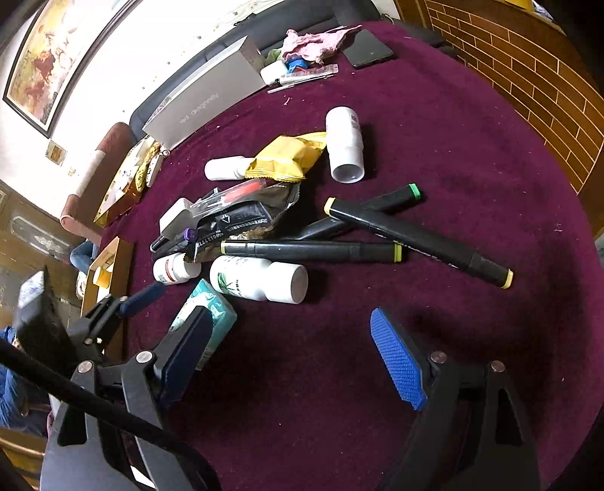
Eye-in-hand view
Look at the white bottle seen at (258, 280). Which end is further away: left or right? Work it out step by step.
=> Ends: right (307, 289); left (210, 270)
Axis, left to right (right, down, forward): (0.94, 0.10, -0.34)
Result: left
